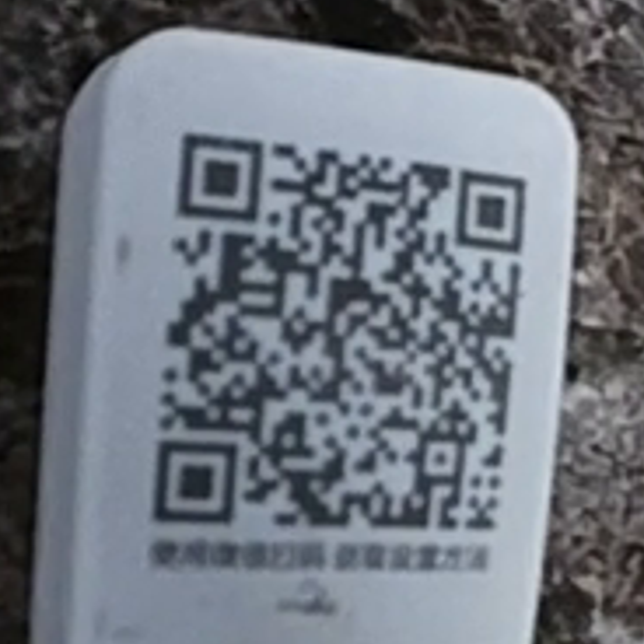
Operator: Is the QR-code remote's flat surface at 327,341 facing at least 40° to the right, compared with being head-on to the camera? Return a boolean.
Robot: False
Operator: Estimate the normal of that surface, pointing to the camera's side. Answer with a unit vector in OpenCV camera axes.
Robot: x=0.37, y=-0.01, z=-0.93
